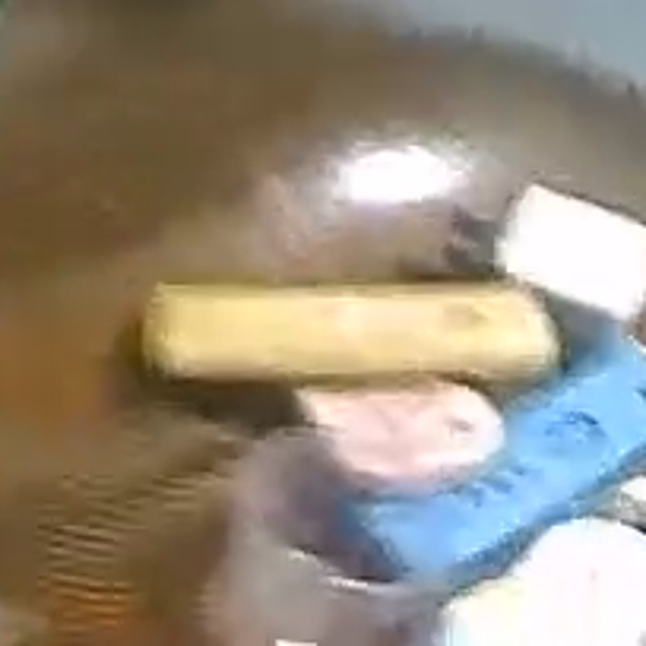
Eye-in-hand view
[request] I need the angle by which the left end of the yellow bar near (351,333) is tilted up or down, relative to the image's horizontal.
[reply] 0 degrees
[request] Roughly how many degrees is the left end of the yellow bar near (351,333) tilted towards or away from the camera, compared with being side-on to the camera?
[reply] 5 degrees towards the camera
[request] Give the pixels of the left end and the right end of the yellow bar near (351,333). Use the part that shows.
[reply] (144,331) and (558,329)
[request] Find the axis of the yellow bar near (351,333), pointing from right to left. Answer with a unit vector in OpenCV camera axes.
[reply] x=-1.00, y=0.01, z=-0.08
